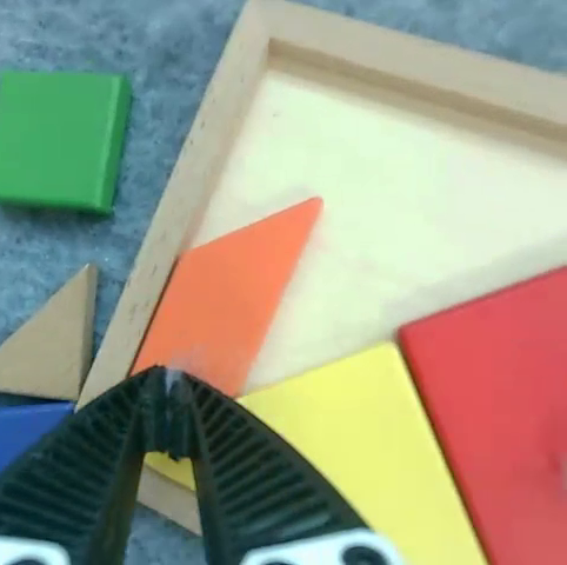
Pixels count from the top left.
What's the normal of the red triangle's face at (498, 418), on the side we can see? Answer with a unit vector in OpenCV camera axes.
[-0.09, -0.03, -1.00]

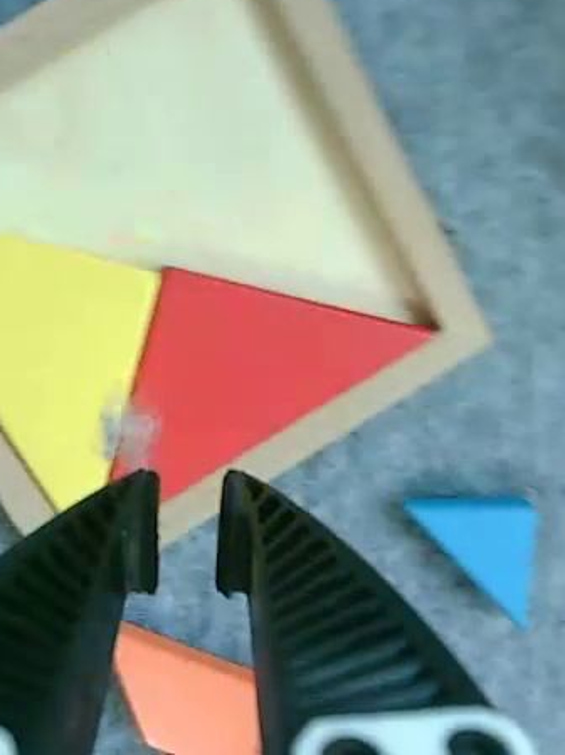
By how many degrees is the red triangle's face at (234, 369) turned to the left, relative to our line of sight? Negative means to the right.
-9

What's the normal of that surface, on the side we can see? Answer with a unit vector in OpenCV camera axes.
[0.22, 0.20, -0.95]

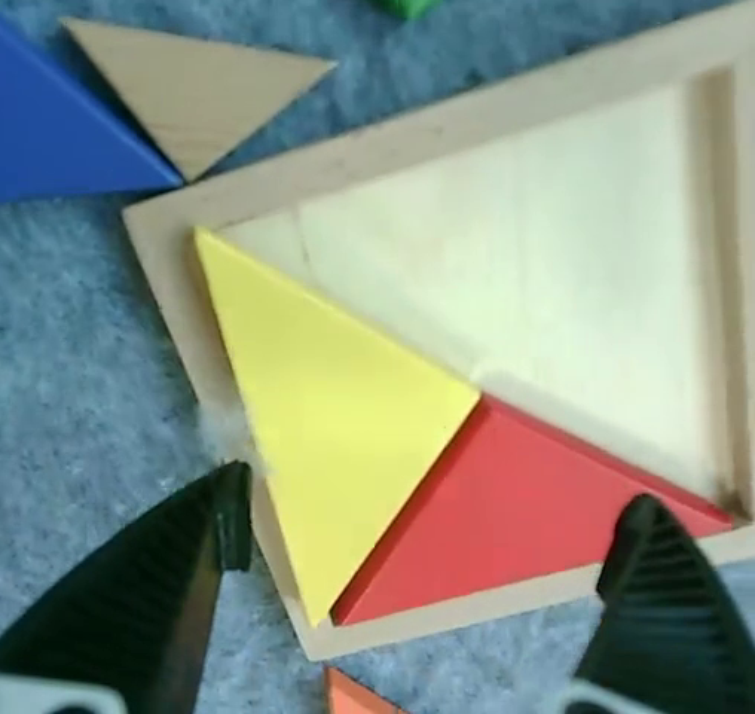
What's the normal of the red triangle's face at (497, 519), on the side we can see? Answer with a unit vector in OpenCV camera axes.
[0.12, 0.39, -0.91]

